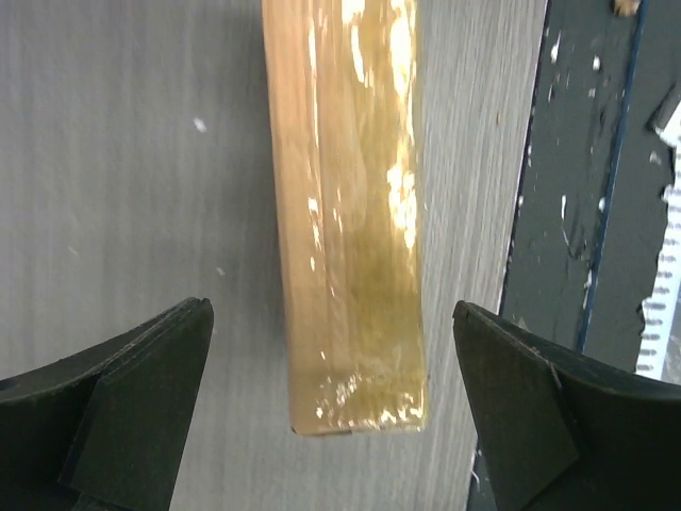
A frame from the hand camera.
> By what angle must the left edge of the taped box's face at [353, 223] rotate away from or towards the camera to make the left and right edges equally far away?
Turn it away from the camera by 8 degrees.
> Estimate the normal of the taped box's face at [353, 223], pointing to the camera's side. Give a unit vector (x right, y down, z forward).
(0.10, 0.14, -0.98)
